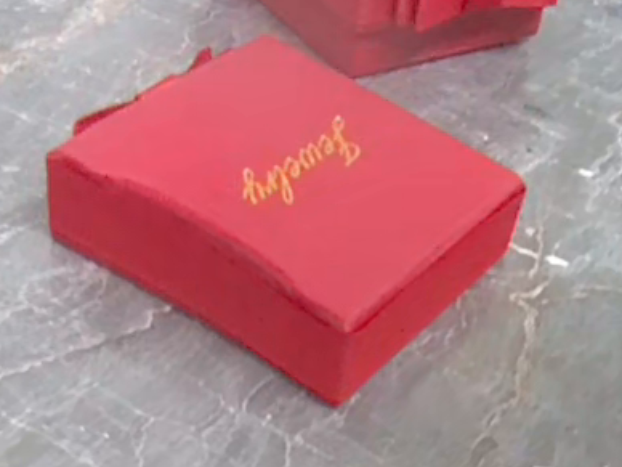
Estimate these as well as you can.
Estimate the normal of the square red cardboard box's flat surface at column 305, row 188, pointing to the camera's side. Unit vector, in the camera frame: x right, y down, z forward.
(0.16, -0.84, -0.52)
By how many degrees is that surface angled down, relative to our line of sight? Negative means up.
-60
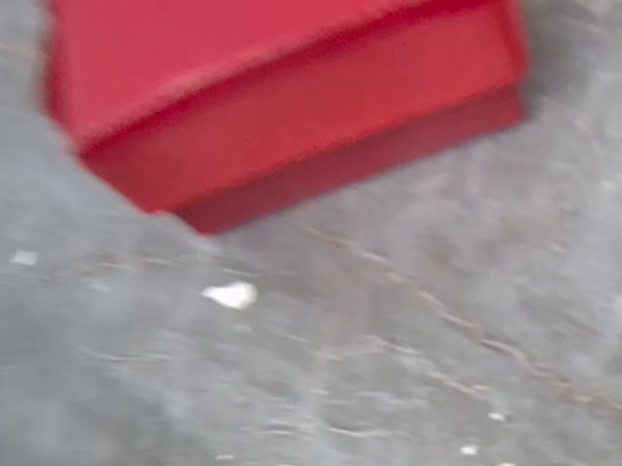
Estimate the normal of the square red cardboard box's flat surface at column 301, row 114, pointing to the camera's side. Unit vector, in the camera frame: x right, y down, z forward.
(0.05, 0.82, -0.57)
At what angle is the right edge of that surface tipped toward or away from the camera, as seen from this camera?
Away from the camera by 3 degrees
